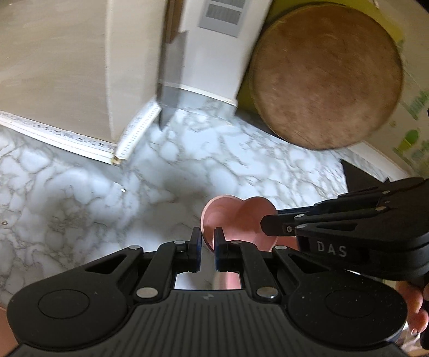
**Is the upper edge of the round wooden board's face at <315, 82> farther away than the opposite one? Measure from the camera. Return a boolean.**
False

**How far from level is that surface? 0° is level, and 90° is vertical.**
87 degrees.

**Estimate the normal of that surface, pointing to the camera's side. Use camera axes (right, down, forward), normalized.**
[-0.10, 0.80, -0.59]

